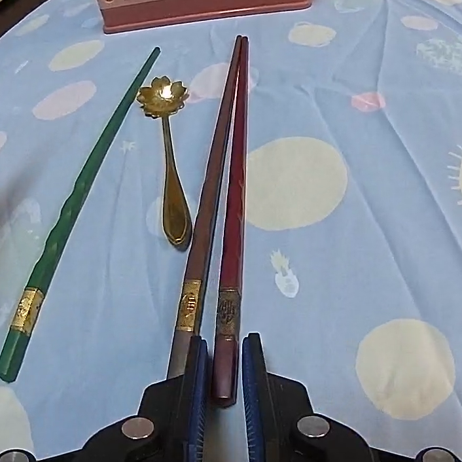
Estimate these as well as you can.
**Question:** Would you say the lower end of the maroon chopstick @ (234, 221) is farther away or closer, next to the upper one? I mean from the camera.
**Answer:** Closer

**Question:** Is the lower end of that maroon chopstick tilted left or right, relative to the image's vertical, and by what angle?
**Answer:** 3 degrees left

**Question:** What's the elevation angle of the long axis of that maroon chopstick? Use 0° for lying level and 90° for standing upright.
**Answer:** 0 degrees

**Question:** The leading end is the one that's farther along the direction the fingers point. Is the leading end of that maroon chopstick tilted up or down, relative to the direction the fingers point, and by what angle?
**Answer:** 40 degrees up

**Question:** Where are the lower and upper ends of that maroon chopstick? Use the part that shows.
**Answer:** (223, 407) and (244, 36)

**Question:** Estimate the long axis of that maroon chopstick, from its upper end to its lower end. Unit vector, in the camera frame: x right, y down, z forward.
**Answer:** (-0.05, 0.78, -0.62)

